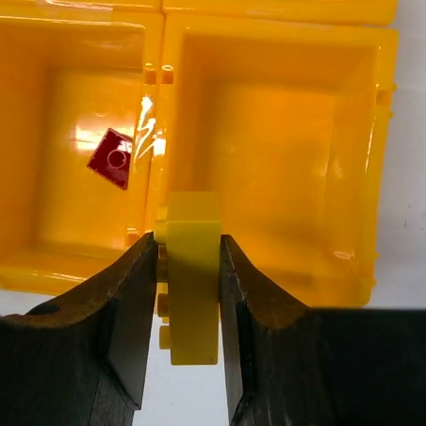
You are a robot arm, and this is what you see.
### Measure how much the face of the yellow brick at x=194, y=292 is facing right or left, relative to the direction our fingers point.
3° right

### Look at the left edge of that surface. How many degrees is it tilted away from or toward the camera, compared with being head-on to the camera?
1° toward the camera

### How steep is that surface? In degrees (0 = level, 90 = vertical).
18°

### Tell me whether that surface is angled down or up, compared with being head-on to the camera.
down

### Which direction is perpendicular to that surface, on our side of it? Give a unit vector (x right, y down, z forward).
x=0.06, y=0.36, z=-0.93

